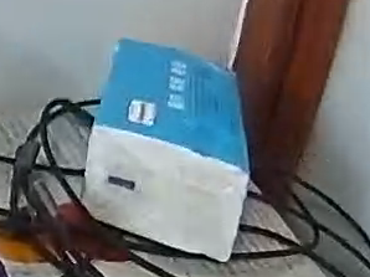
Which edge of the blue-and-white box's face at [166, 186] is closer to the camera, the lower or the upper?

Upper.

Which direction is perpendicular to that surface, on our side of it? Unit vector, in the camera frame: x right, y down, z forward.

(-0.05, 0.37, -0.93)

